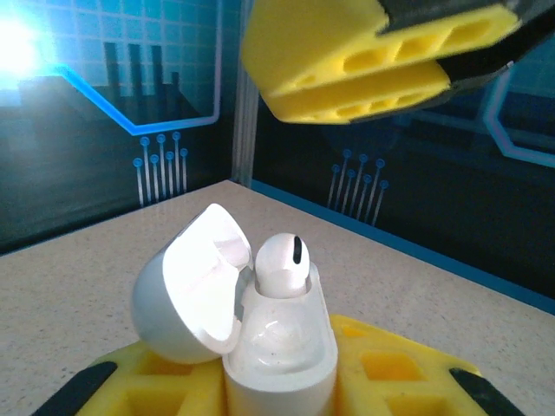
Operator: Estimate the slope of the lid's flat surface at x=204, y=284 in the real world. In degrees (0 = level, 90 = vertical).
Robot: 53°
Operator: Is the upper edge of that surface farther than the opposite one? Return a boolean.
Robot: true
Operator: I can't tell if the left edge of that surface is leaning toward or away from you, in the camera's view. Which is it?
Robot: toward
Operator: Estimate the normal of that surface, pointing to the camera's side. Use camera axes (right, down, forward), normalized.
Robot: x=0.85, y=-0.52, z=-0.12
